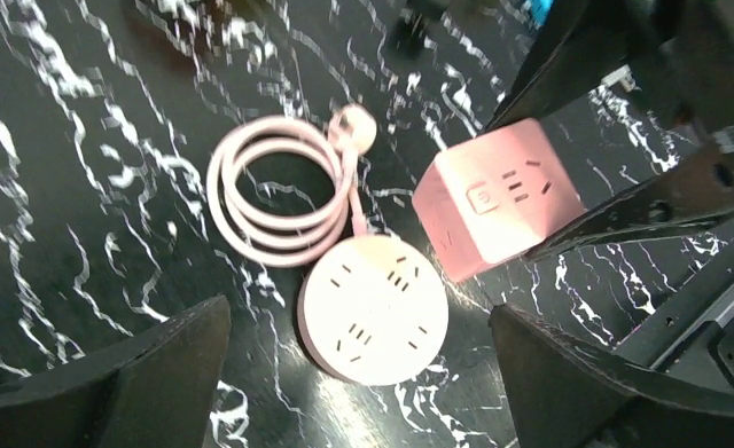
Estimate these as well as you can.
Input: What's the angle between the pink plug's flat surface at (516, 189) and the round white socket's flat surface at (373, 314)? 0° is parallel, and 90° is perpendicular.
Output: 12 deg
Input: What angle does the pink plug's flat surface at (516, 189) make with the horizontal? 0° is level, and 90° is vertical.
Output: 12 deg
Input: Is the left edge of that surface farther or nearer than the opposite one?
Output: nearer
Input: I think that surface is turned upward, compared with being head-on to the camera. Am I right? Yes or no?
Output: yes
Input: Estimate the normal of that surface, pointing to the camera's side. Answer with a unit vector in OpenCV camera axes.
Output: [0.08, -0.28, -0.96]
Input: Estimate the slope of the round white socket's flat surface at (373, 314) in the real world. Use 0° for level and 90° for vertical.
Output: 0 deg
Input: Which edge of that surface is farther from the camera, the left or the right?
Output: right
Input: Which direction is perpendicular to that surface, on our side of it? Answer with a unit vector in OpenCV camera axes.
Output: [0.28, -0.31, -0.91]
